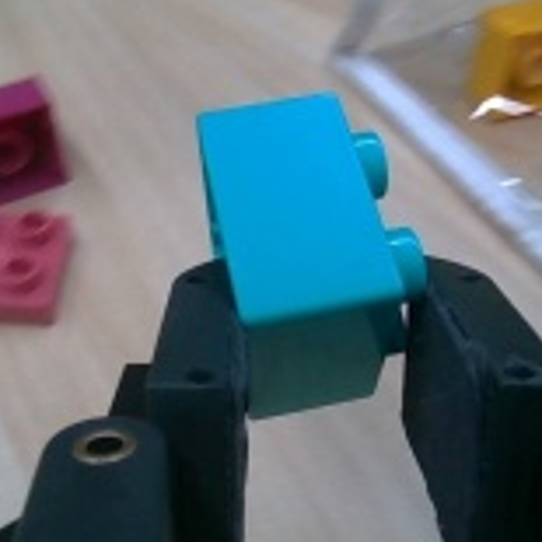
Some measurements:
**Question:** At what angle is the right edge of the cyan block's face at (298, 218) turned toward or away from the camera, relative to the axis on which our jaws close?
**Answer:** toward by 3 degrees

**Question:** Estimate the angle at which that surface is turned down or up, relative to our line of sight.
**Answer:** up by 34 degrees

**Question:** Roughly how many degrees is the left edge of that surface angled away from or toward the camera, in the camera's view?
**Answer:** 0 degrees

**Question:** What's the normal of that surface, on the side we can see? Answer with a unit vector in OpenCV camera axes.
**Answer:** x=-0.04, y=-0.50, z=-0.87

